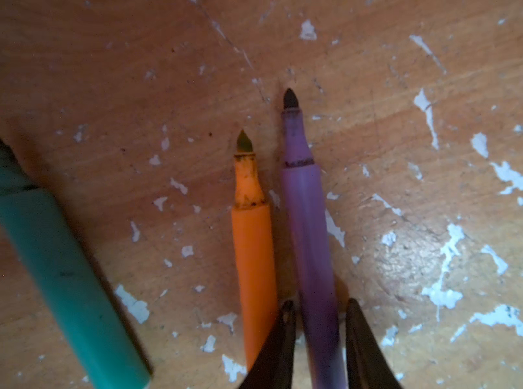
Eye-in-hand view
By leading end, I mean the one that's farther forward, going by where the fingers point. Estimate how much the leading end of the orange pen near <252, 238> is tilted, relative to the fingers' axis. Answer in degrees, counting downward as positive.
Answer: -69
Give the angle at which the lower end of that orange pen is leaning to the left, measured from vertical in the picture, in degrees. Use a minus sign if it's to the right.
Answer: -5
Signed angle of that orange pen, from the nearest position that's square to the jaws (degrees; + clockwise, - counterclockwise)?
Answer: -4
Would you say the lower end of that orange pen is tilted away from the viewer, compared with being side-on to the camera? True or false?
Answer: True.
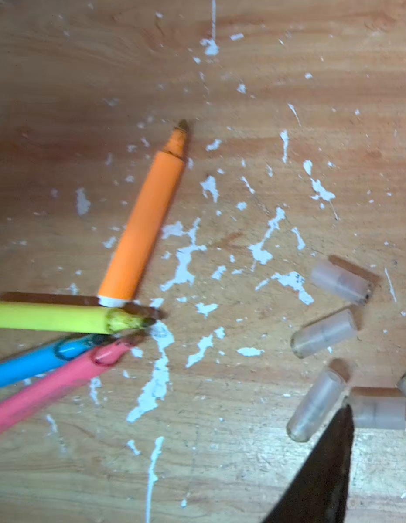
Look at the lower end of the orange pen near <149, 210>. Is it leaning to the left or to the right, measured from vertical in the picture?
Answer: Left.
